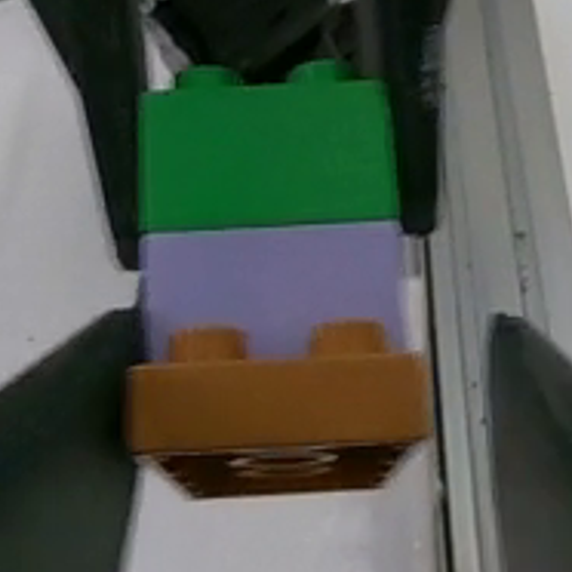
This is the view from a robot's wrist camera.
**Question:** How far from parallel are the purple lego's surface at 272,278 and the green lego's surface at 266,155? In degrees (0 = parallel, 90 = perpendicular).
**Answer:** 3°.

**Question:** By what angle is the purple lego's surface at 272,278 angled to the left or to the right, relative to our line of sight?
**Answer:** 1° left.

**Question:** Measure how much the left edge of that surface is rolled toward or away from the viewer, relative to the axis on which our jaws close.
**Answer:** 4° toward.

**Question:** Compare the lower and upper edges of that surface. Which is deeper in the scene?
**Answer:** Upper.

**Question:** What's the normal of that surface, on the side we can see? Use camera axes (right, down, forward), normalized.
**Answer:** x=0.00, y=-0.37, z=-0.93

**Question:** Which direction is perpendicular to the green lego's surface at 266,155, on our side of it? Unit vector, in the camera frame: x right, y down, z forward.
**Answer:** x=-0.03, y=-0.33, z=-0.94

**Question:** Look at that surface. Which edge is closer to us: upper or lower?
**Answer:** Lower.

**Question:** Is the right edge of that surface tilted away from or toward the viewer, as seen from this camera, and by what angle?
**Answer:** 2° toward.

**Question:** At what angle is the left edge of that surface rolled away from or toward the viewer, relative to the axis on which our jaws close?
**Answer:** 2° toward.

